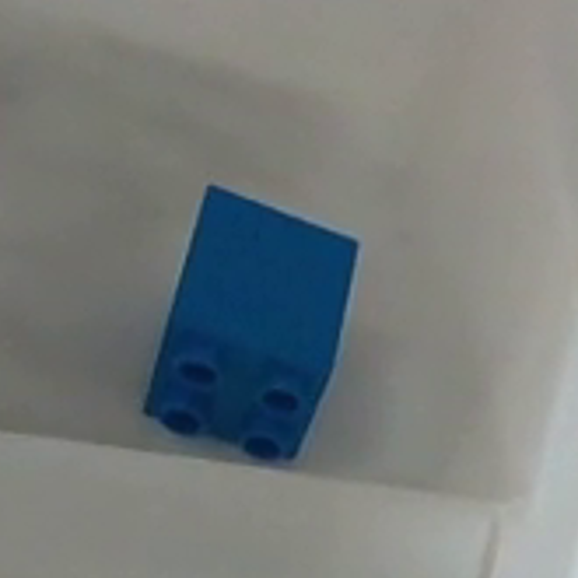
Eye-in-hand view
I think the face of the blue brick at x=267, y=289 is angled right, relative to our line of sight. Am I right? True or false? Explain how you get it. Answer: Normal (right, down, forward): (0.27, -0.63, -0.73)
Result: True
